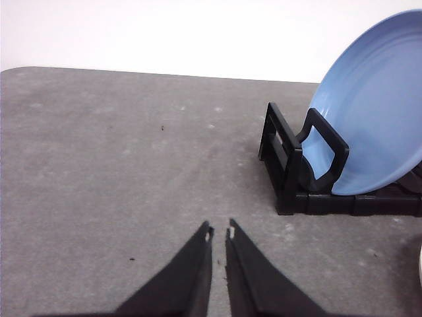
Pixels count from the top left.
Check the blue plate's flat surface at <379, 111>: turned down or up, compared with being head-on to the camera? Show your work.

Normal (right, down, forward): x=-0.92, y=-0.31, z=-0.24
Result: Up.

